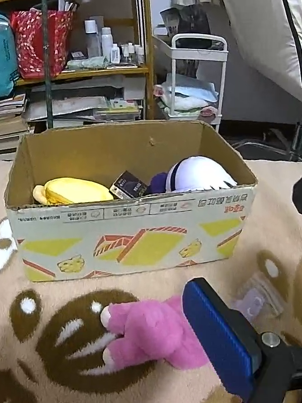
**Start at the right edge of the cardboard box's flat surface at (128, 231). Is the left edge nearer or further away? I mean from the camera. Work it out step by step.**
Normal (right, down, forward): x=0.26, y=0.65, z=-0.72
Result: nearer

